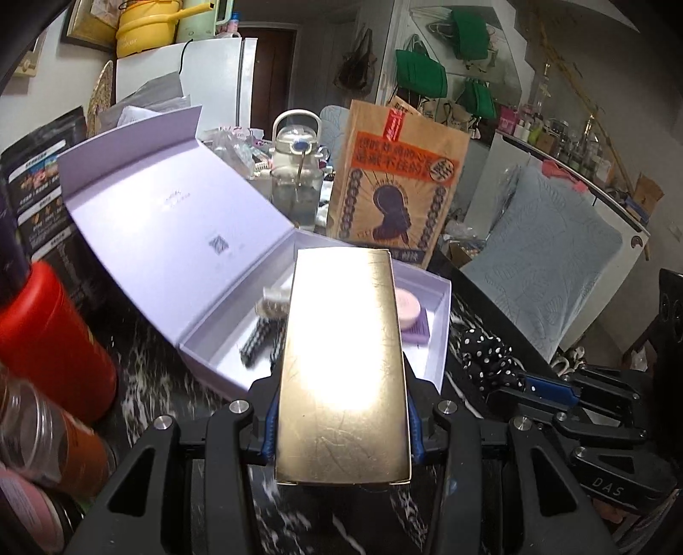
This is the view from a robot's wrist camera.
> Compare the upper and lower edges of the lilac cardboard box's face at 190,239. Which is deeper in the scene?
upper
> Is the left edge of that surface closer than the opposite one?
yep
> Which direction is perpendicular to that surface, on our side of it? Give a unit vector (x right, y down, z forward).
[0.60, -0.46, -0.65]
